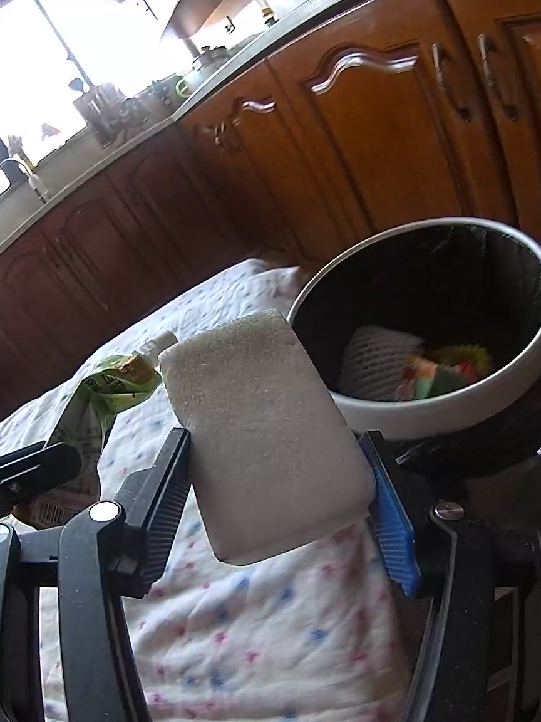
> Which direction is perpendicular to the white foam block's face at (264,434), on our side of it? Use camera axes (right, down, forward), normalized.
(-0.22, -0.56, -0.80)
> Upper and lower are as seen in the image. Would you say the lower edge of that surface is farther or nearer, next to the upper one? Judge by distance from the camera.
nearer
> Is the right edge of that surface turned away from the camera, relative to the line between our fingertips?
no
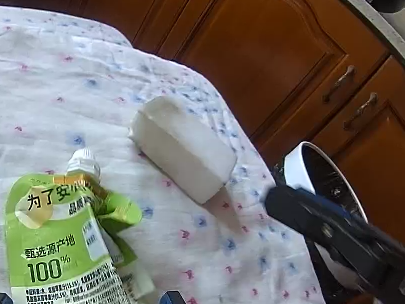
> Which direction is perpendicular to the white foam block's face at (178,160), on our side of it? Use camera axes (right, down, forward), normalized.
(-0.27, 0.36, -0.89)
